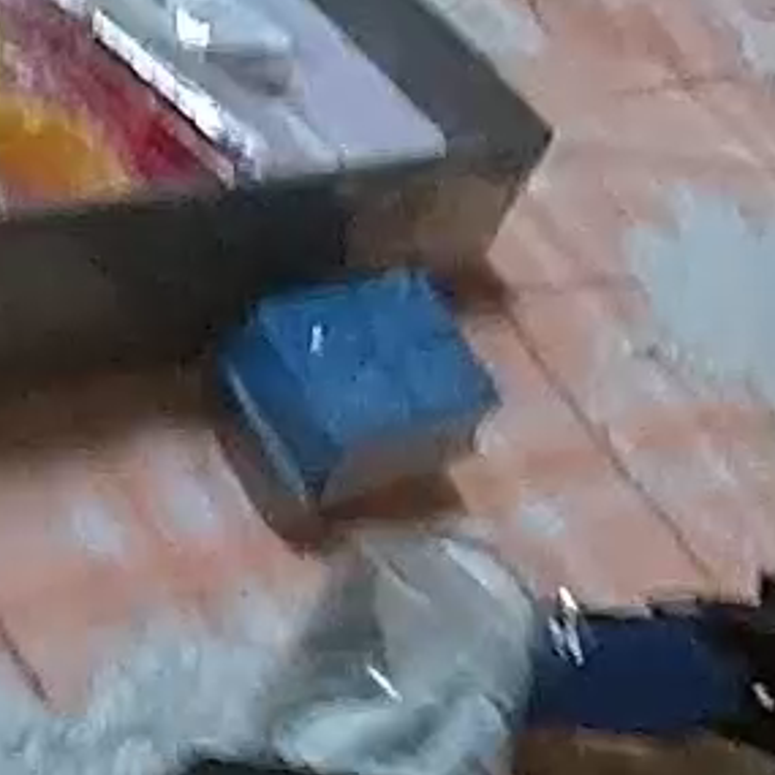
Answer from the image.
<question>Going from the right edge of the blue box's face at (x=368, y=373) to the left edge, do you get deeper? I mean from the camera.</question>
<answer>no</answer>
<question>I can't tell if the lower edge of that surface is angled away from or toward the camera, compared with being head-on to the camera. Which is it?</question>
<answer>toward</answer>
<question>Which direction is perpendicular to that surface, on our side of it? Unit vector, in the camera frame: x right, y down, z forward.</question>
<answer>[0.53, -0.56, -0.64]</answer>
